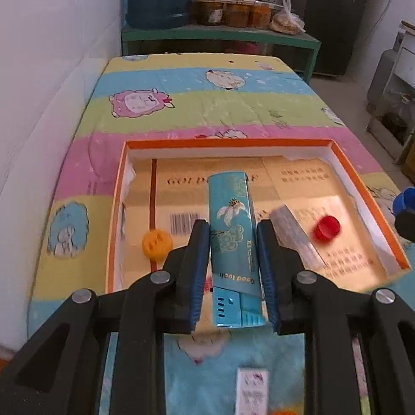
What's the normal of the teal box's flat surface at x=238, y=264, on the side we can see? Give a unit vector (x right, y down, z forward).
[-0.02, -0.45, -0.89]

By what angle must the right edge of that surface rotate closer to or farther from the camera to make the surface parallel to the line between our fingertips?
Turn it closer to the camera by 3°.

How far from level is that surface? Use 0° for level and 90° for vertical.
12°.

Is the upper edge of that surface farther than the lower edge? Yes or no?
Yes.

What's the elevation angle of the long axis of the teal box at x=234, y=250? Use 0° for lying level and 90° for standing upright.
11°.

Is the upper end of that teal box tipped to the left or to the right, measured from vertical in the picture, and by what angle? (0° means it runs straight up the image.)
To the left by 3°.

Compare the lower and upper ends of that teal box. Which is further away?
The upper end.

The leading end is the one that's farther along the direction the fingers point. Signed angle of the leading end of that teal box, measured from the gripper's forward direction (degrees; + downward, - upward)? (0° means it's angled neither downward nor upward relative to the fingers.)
-37

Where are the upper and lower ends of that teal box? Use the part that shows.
x=230, y=171 and x=239, y=327

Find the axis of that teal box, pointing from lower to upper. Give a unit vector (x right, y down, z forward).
[0.00, -0.89, 0.45]

